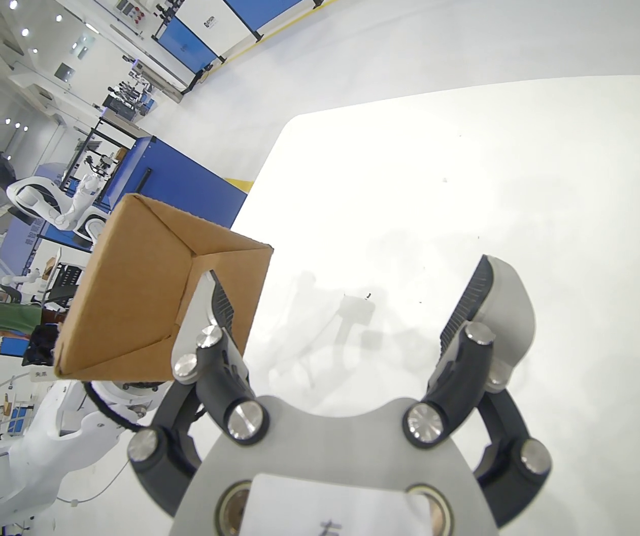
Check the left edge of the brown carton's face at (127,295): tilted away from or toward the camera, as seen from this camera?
toward
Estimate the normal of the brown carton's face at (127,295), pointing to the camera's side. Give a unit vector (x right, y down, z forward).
x=0.89, y=0.02, z=-0.46
